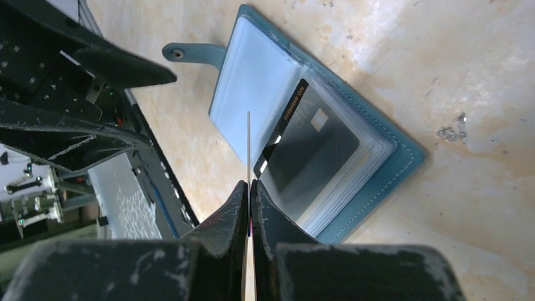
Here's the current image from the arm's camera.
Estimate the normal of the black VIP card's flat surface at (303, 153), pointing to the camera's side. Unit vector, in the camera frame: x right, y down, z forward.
[-0.80, 0.12, -0.60]

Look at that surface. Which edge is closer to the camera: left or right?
right

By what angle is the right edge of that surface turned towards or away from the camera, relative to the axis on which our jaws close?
towards by 55 deg

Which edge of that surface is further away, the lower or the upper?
lower

